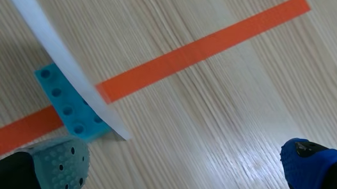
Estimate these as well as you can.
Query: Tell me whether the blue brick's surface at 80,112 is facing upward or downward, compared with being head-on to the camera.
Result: up
